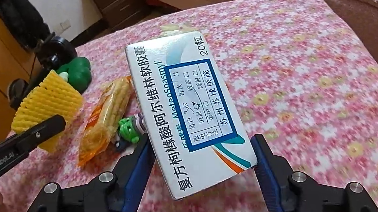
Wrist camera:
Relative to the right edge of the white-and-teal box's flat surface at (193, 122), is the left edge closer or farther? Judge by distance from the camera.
Closer.
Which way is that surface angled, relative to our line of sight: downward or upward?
Up.
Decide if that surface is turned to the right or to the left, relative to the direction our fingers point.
Right.
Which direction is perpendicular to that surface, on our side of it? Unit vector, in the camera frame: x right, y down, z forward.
(0.16, -0.22, -0.96)
